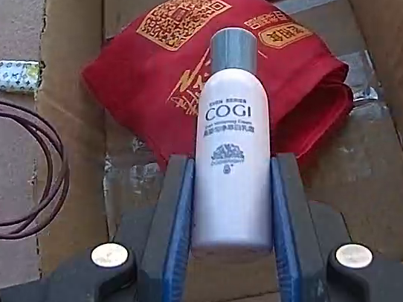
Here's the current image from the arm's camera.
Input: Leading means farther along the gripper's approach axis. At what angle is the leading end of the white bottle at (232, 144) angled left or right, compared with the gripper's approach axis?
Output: 0 degrees
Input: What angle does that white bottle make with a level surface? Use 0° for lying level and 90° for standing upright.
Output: 14 degrees
